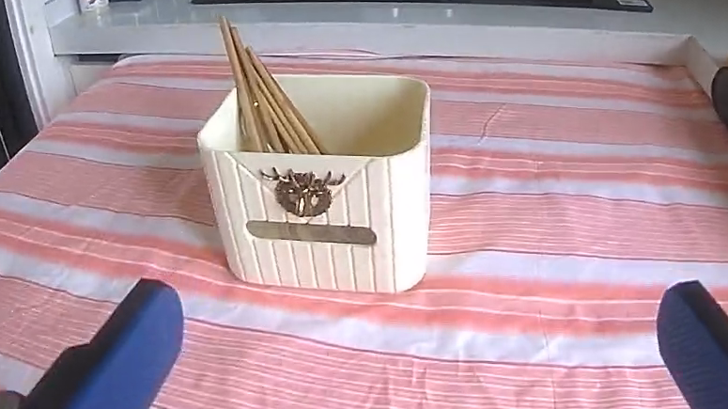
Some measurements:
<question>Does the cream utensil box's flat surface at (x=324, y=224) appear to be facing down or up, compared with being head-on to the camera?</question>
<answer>Down.</answer>
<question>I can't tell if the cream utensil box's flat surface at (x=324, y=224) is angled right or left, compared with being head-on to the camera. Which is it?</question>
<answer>Left.</answer>
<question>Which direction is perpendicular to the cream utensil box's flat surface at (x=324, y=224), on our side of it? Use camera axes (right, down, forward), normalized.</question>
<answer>x=-0.14, y=0.60, z=-0.79</answer>
